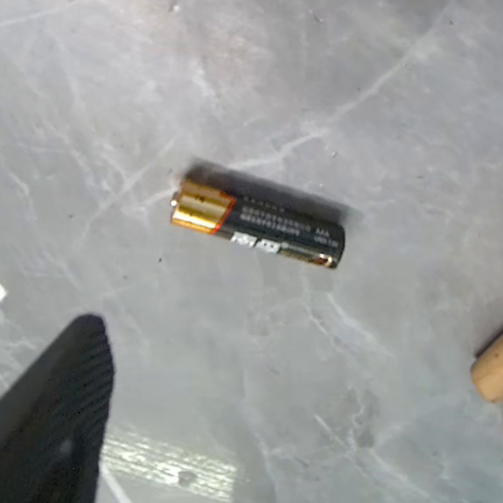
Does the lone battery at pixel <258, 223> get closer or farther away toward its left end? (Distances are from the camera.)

Closer

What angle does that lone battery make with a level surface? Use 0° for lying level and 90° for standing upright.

0 degrees

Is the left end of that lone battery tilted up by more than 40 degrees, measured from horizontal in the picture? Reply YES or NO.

NO

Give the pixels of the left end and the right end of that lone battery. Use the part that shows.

<173, 197> and <343, 250>

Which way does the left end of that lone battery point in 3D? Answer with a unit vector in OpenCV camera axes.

[-0.93, -0.27, -0.25]

